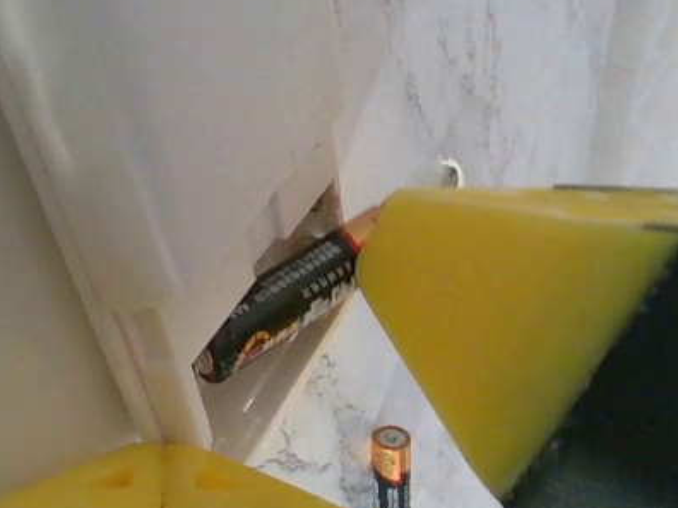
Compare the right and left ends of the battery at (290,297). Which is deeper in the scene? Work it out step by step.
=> Ends: right (384,215); left (199,376)
Axis, left to right (right, down, forward): x=0.57, y=-0.51, z=0.64
Result: Right
